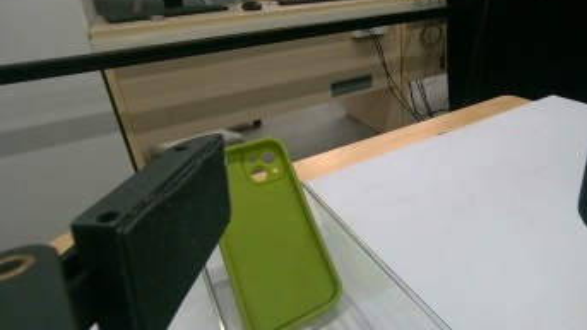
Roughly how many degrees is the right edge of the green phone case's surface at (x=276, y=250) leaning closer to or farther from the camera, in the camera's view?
2° farther from the camera.
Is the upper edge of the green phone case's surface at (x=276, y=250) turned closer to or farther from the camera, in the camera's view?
Farther from the camera.
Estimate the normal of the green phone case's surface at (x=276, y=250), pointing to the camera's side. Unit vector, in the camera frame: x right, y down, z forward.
x=0.08, y=-0.39, z=-0.92
